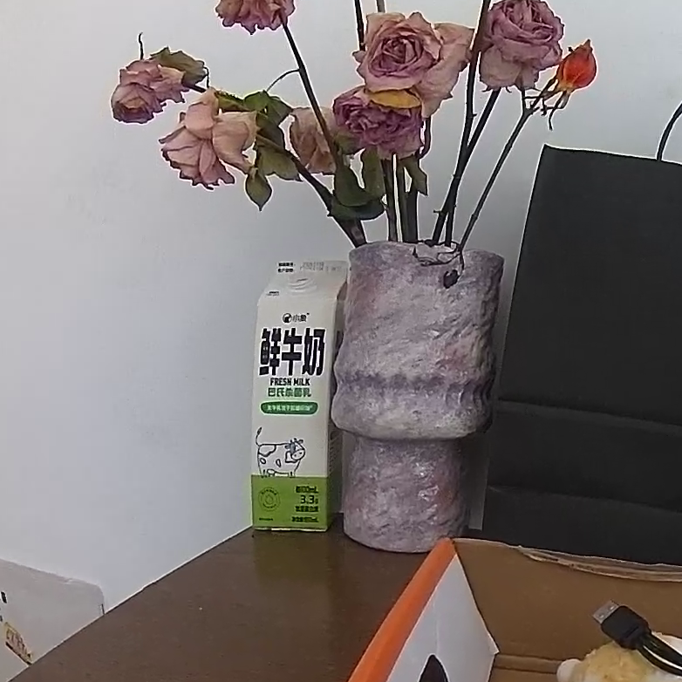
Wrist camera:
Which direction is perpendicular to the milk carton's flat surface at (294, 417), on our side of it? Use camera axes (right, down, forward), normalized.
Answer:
[-0.22, -0.01, -0.98]
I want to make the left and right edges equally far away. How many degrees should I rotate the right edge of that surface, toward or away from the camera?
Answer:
turn it 16° away from the camera
